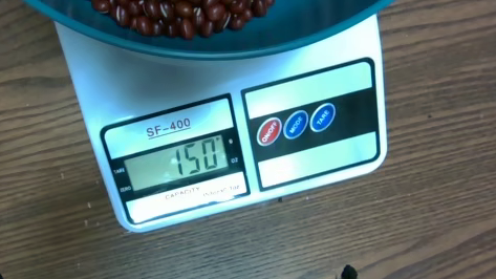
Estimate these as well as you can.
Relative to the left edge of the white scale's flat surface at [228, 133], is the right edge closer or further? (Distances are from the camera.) further
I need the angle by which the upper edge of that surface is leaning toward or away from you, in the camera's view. toward by 10 degrees
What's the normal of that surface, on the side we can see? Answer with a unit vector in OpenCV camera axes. x=0.25, y=0.19, z=-0.95
